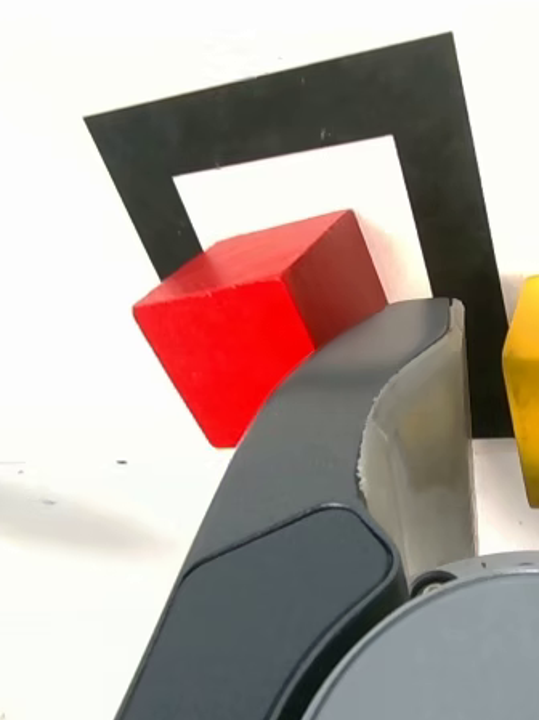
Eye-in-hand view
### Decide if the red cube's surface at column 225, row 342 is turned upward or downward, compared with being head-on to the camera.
Downward

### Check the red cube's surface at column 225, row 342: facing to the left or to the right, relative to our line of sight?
To the left

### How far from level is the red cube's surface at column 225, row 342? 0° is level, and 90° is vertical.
1°

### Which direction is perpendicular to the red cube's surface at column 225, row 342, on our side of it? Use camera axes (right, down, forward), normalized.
(-0.45, 0.53, -0.72)

